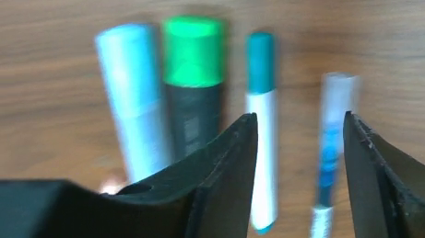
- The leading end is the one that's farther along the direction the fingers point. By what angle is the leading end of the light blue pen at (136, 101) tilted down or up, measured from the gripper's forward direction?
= 59° up.
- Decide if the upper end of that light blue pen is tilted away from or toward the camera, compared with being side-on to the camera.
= Toward the camera.
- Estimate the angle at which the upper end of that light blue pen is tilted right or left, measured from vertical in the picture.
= 12° left.
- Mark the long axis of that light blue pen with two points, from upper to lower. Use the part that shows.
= (120, 24) and (152, 177)
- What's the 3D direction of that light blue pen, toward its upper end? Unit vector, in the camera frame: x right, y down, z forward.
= (-0.13, -0.90, -0.42)
